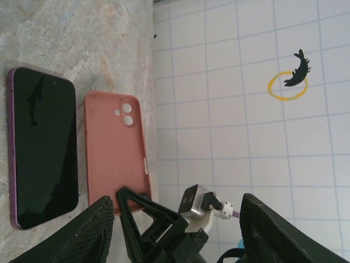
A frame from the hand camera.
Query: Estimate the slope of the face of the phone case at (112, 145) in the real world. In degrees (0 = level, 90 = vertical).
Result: 37°
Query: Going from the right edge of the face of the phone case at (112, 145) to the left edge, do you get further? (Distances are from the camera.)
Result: Nope
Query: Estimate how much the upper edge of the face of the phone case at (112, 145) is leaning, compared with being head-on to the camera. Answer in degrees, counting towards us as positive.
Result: -14
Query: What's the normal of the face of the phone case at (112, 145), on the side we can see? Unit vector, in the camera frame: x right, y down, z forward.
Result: x=0.56, y=-0.28, z=-0.78
